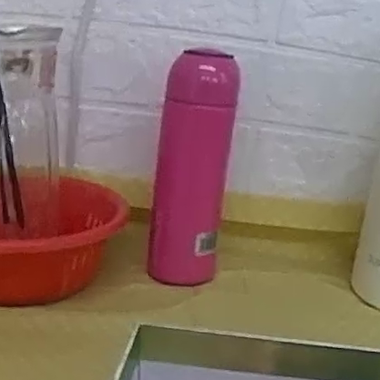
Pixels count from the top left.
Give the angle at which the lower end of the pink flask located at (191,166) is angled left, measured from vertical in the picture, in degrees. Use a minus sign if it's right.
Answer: 7
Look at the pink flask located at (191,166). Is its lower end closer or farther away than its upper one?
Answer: farther away
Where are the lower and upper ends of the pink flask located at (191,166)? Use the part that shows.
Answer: (179,285) and (208,48)
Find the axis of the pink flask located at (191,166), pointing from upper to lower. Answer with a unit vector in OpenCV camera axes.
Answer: (-0.10, 0.97, 0.23)
